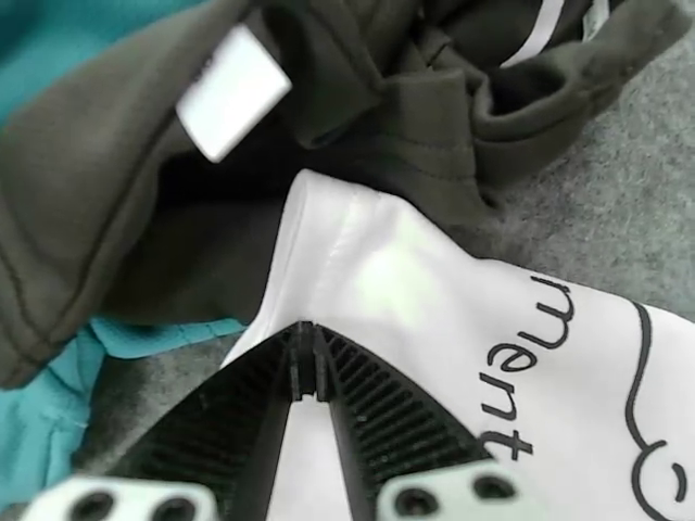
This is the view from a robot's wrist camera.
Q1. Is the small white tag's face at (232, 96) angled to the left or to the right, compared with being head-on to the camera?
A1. To the left.

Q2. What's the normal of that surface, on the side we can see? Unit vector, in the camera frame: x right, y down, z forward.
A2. [-0.23, -0.13, -0.96]

